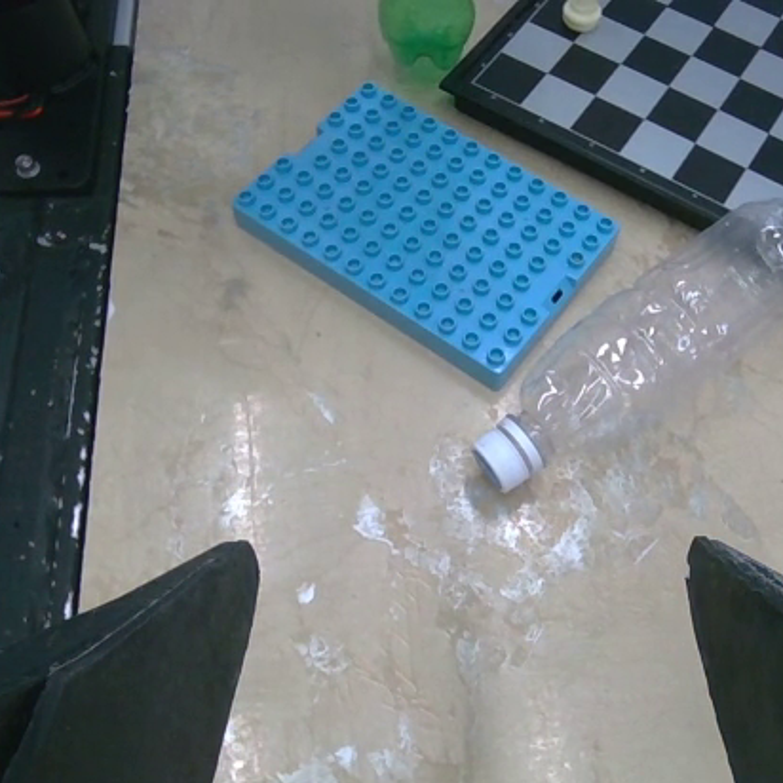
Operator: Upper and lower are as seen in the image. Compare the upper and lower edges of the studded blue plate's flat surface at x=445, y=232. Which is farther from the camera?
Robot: Upper
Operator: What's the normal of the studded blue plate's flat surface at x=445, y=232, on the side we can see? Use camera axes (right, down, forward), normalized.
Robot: [-0.04, -0.48, -0.88]
